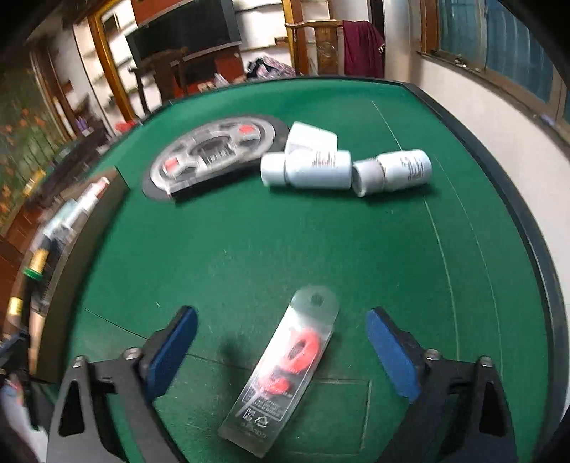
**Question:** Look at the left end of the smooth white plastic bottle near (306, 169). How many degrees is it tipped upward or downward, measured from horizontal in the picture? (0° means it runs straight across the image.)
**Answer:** 0°

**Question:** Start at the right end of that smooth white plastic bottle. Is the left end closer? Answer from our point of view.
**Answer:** no

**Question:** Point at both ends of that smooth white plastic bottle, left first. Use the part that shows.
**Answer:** (261, 171) and (351, 171)

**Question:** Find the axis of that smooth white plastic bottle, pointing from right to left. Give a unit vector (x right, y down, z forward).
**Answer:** x=-0.96, y=-0.06, z=0.27

